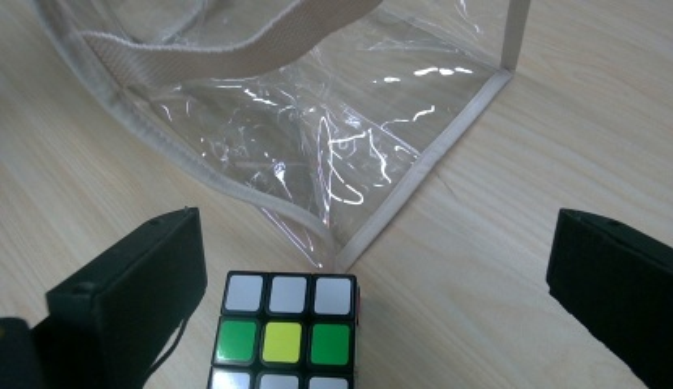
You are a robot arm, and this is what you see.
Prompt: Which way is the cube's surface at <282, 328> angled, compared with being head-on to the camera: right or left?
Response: left

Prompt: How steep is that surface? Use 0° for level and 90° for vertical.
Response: 0 deg

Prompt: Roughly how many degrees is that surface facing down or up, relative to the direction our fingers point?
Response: 43 deg up

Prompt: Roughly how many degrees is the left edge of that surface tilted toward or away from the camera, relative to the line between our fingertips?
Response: 5 deg away

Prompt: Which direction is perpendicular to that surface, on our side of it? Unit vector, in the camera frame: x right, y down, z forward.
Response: [-0.09, -0.42, -0.90]

